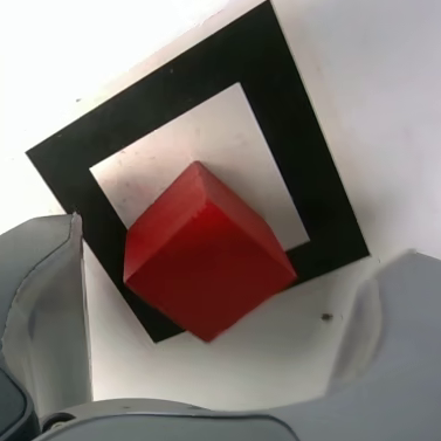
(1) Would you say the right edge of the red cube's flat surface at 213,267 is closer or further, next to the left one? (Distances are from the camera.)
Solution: Further.
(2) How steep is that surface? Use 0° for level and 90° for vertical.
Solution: 1°.
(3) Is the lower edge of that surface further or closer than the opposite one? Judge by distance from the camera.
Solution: Further.
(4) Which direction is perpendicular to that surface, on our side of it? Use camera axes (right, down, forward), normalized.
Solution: x=0.14, y=0.41, z=-0.90
